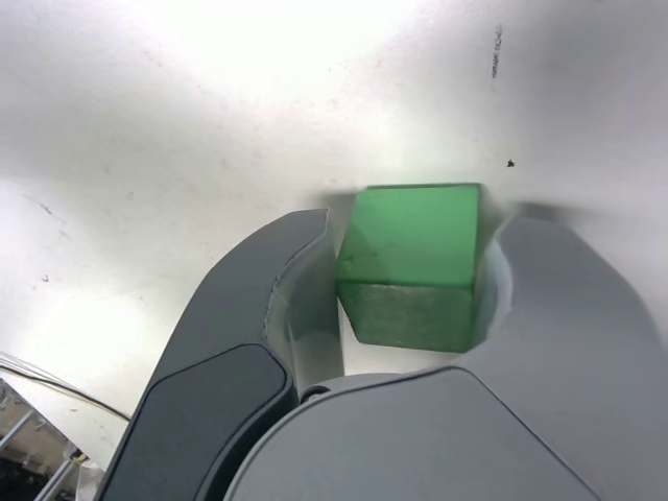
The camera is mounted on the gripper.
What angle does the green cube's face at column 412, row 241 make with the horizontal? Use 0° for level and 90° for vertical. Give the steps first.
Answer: Normal (right, down, forward): [-0.26, -0.66, -0.70]
Up: [-0.29, 0.63, -0.72]
Result: 80 degrees.
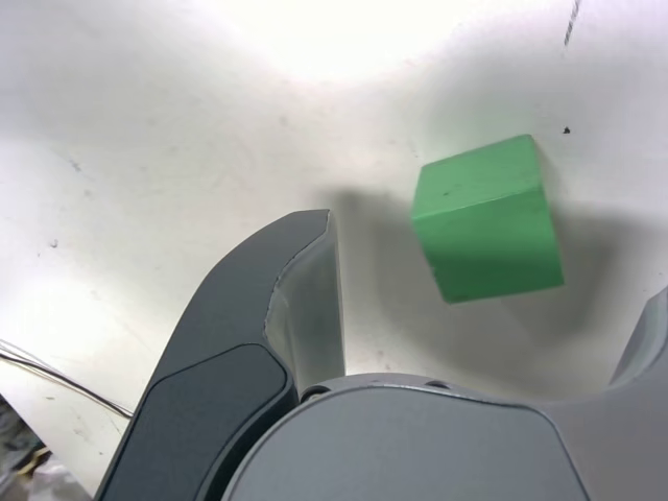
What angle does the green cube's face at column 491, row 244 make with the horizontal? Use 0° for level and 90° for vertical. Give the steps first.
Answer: Normal (right, down, forward): [-0.26, 0.57, -0.78]
Up: [-0.26, 0.58, -0.77]
Result: 1 degree.
